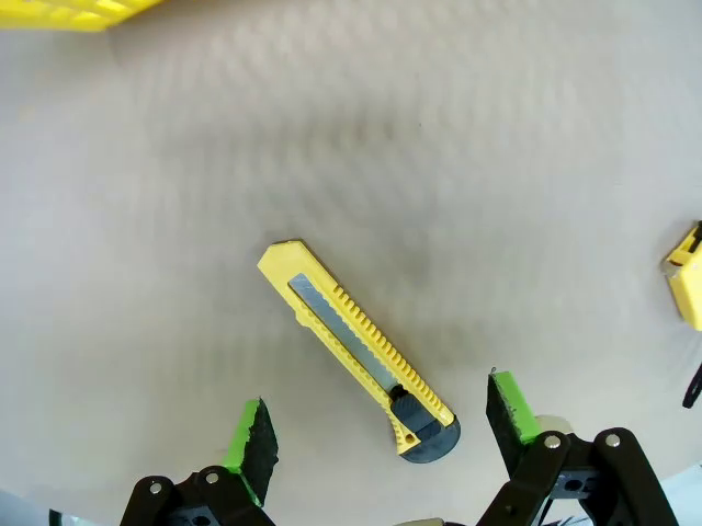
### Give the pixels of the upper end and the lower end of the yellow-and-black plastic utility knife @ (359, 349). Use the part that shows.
(271, 244) and (449, 451)

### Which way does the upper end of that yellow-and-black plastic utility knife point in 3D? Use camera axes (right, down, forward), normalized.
(-0.61, -0.77, -0.19)

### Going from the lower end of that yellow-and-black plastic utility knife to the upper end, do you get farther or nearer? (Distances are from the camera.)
Nearer.

